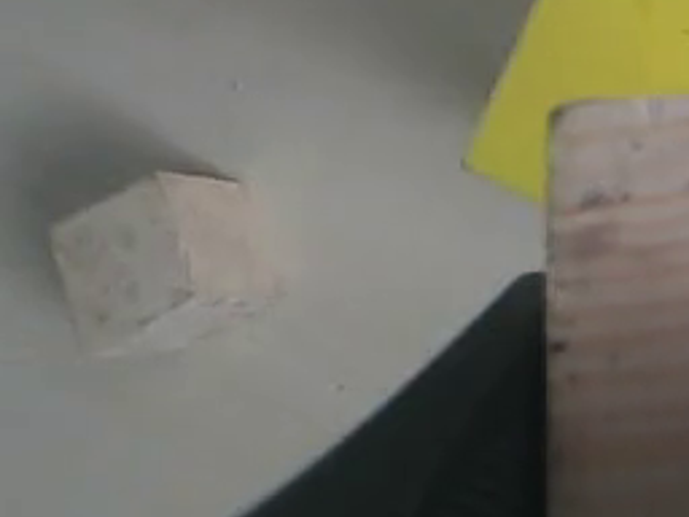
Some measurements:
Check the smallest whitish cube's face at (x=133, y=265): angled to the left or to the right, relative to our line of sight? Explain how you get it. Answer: Normal (right, down, forward): [-0.55, -0.06, -0.83]
Result: Left
